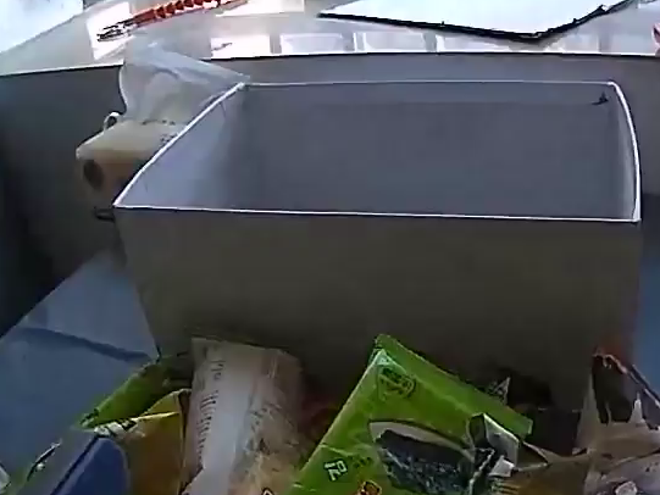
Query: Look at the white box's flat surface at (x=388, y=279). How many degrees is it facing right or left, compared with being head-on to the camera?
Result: left by 18°
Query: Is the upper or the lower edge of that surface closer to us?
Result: the upper edge
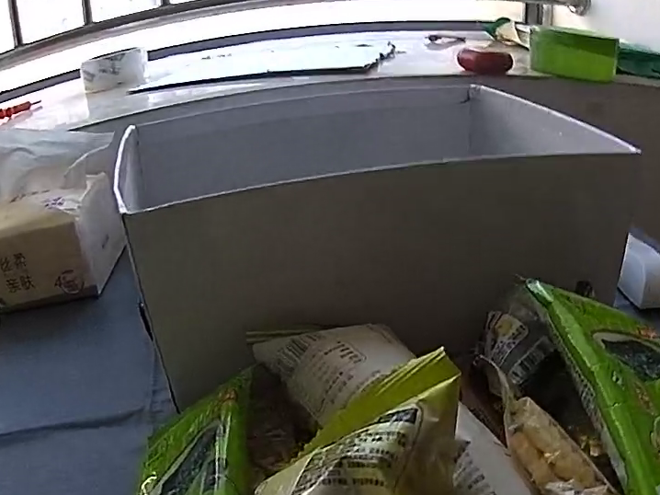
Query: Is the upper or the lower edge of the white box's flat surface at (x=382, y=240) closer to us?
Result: the upper edge
